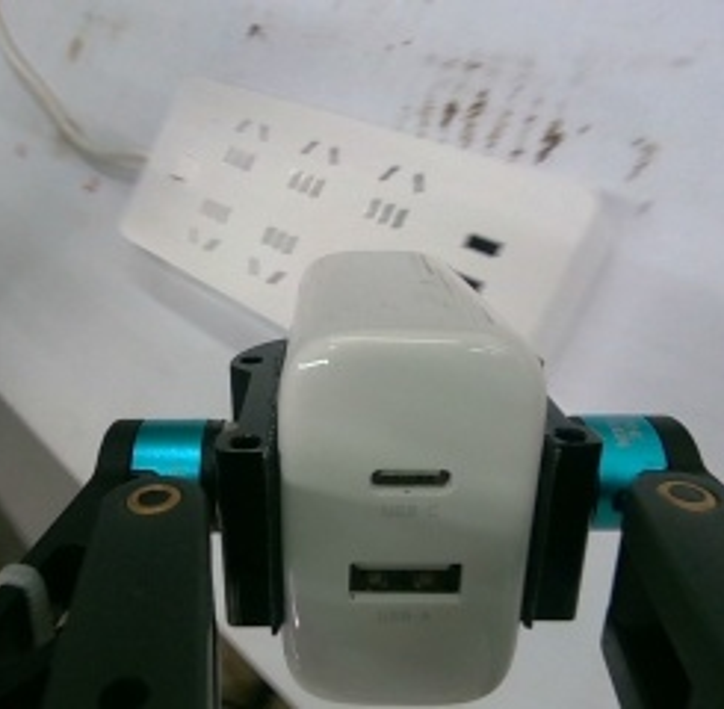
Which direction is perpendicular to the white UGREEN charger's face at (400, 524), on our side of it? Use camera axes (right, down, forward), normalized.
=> x=0.04, y=0.29, z=-0.96
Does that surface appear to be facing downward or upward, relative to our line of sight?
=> Down
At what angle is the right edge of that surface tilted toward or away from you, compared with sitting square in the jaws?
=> Toward by 2°
